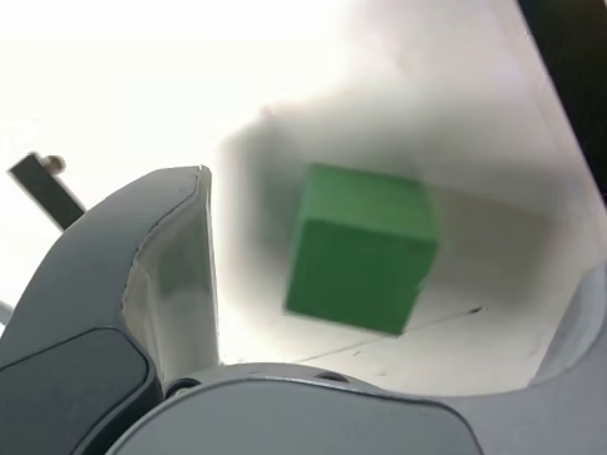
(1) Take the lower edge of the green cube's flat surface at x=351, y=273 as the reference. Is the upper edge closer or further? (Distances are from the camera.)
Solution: closer
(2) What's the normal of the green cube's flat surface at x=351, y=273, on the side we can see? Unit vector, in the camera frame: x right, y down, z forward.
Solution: (-0.06, 0.52, -0.85)
